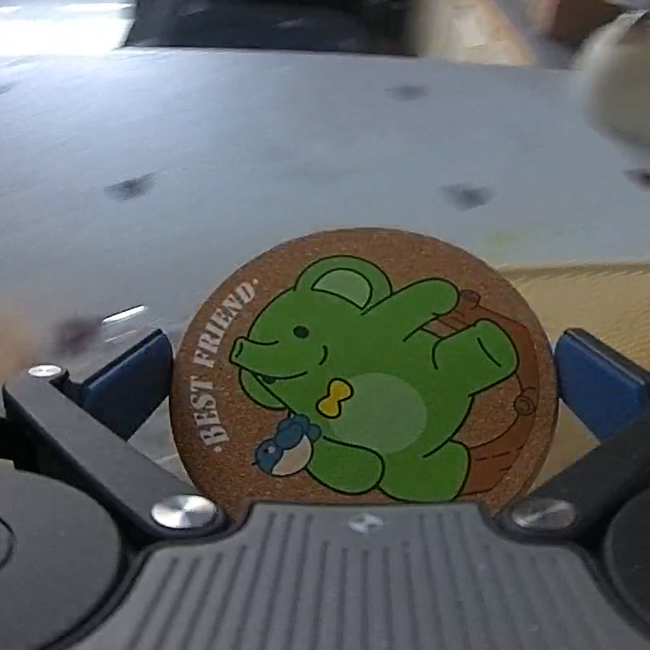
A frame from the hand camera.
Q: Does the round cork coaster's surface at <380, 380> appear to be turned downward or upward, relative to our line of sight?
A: up
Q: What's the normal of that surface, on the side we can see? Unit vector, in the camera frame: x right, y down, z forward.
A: x=-0.06, y=-0.27, z=-0.96
